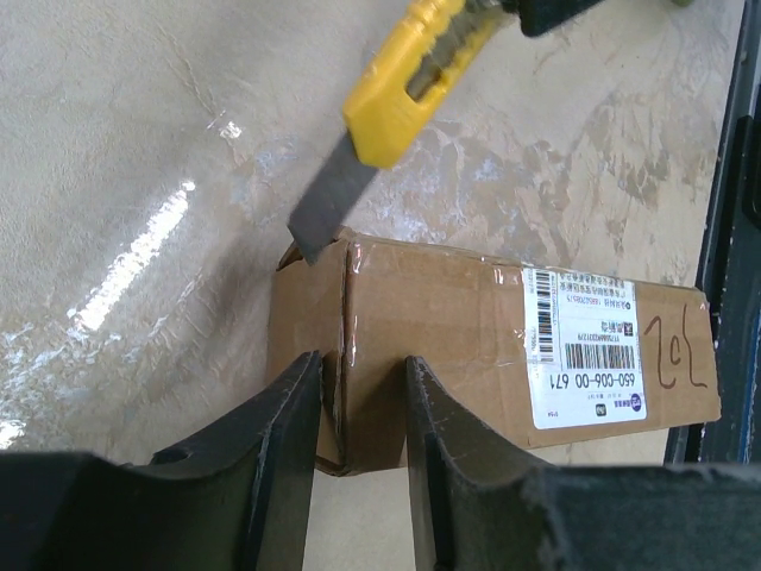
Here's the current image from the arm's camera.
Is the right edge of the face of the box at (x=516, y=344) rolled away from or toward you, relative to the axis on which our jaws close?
Away.
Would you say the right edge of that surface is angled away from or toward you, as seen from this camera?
Away.
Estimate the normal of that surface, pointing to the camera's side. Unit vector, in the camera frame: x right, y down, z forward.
x=0.52, y=-0.17, z=-0.84
